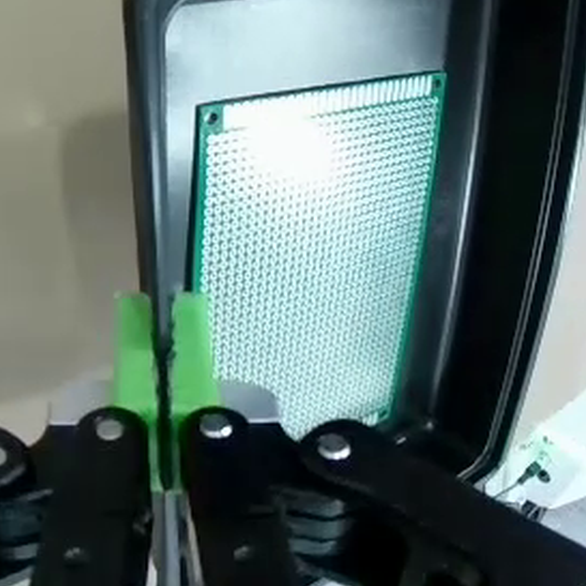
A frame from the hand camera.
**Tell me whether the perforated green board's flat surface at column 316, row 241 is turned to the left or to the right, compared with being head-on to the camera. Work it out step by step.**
Normal (right, down, forward): [0.52, 0.51, -0.69]
Result: To the right.

